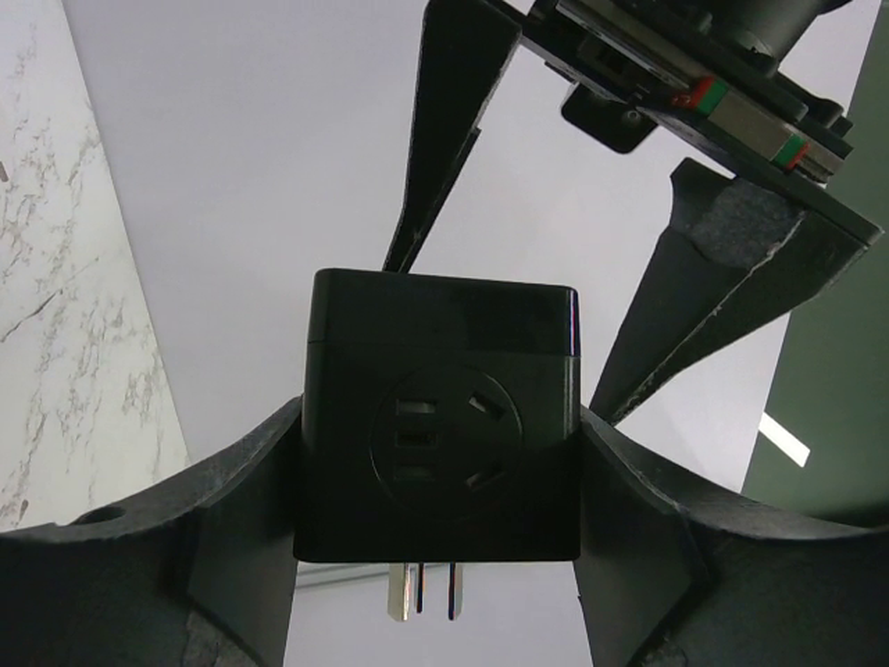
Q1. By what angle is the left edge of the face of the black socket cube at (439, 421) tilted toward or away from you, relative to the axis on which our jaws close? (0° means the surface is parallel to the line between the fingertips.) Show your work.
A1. Normal (right, down, forward): (0.11, -0.12, -0.99)
Line between the fingertips: (1.00, -0.01, 0.01)
Result: 6 degrees toward

